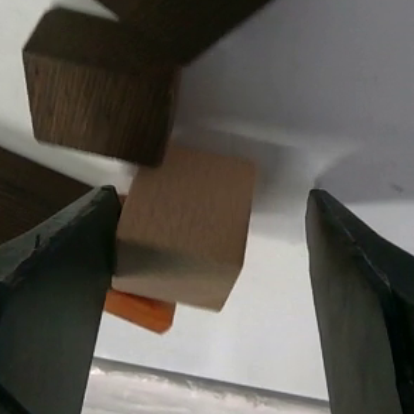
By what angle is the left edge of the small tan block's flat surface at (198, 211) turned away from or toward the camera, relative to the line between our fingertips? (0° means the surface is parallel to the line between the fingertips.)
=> toward by 15°
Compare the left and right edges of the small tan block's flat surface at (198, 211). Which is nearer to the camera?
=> left
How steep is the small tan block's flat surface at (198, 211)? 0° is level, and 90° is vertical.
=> 86°
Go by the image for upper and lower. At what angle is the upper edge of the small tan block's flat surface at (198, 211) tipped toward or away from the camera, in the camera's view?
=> away by 26°
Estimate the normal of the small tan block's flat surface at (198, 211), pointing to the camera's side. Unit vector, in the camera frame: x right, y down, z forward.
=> [0.21, -0.44, -0.87]
